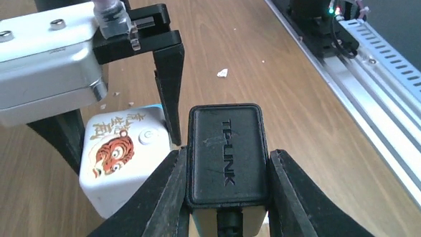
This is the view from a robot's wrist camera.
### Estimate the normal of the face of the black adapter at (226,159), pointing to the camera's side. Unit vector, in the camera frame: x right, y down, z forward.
x=-0.02, y=-0.53, z=-0.85

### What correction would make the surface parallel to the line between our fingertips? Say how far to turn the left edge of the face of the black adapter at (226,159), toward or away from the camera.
Turn it 3° away from the camera

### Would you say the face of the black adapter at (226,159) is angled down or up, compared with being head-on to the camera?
Up

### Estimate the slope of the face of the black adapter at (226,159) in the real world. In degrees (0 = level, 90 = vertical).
5°

